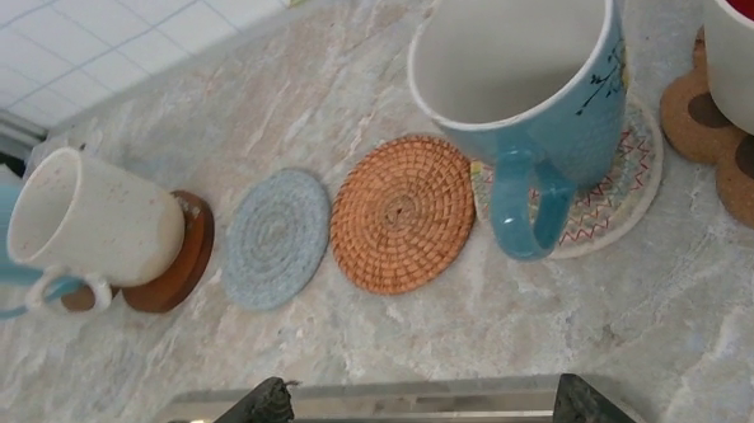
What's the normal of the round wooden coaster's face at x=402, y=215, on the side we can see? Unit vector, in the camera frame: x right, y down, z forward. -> x=-0.55, y=-0.34, z=-0.76
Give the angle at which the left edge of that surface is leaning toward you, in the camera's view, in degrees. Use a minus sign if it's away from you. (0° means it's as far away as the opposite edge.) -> -33
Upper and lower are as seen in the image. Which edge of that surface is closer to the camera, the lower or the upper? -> lower
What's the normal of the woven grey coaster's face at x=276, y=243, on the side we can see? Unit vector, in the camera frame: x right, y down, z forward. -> x=-0.55, y=-0.35, z=-0.76
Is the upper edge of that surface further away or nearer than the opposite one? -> further away
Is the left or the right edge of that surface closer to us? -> right
